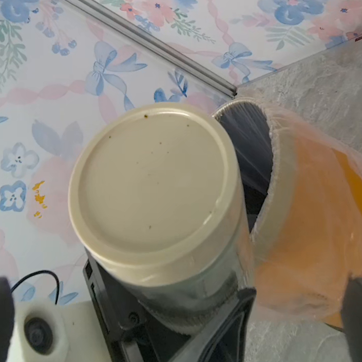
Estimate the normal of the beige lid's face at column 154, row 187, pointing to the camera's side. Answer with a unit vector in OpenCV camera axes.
[-0.20, -0.42, -0.88]
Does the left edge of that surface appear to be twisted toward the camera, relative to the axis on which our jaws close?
no
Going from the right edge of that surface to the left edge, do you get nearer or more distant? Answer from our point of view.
more distant
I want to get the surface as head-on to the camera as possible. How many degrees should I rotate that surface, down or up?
turn it 25° down
